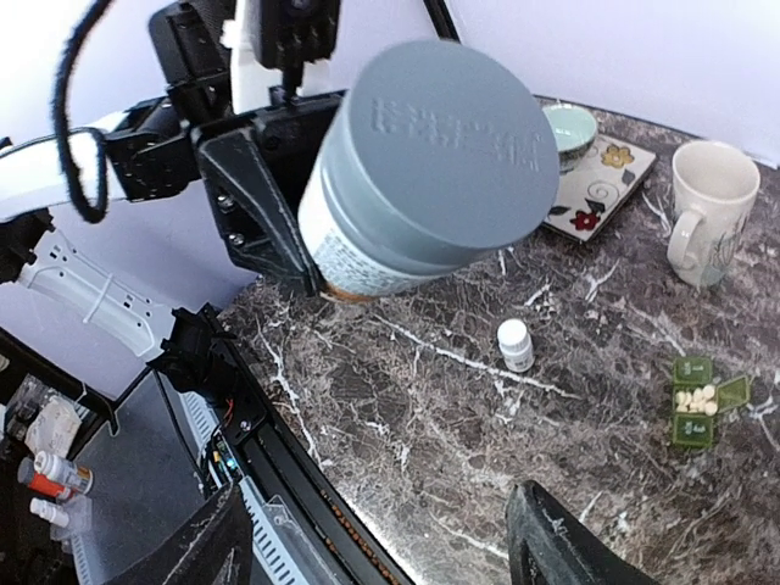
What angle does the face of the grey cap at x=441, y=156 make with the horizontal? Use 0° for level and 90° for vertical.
50 degrees

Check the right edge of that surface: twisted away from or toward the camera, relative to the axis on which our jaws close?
Away from the camera

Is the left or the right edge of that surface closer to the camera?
The left edge

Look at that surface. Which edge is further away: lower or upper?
The upper edge

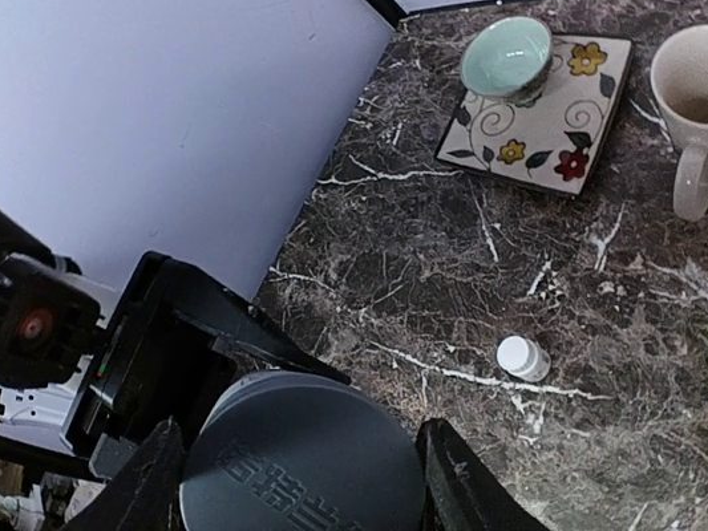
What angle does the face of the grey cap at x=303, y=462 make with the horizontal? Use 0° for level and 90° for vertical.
49 degrees

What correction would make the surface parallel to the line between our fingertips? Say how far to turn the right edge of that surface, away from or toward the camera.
Turn it 2 degrees toward the camera

